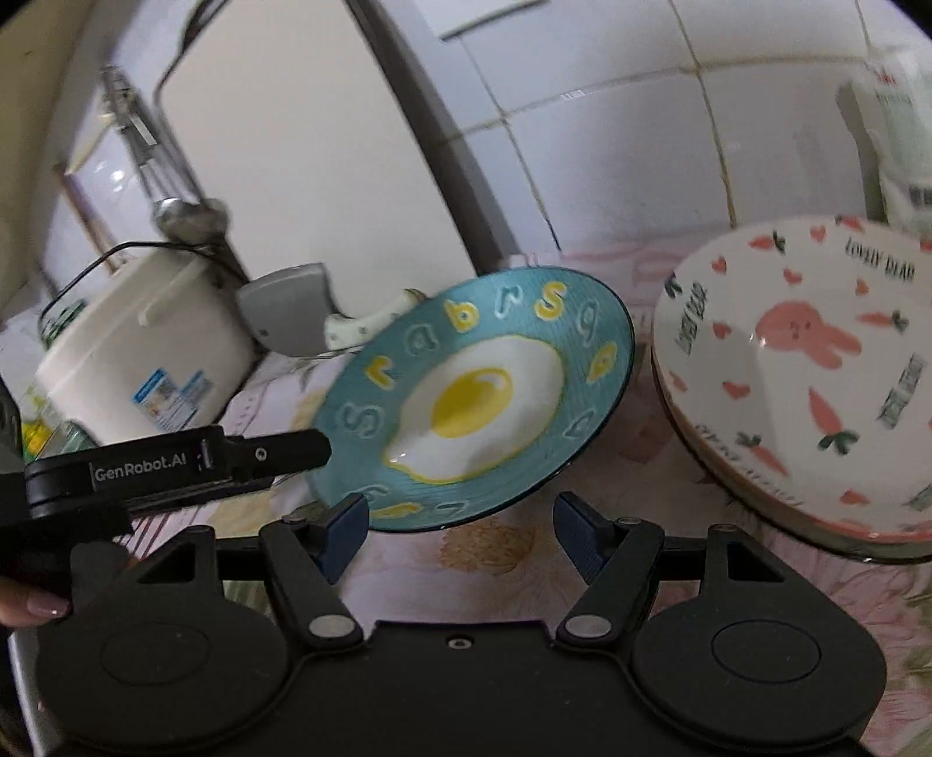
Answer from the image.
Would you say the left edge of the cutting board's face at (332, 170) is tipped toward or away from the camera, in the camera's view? away from the camera
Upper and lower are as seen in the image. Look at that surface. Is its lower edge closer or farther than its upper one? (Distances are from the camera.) farther
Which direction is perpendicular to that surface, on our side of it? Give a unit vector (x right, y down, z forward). [-0.38, 0.60, -0.70]
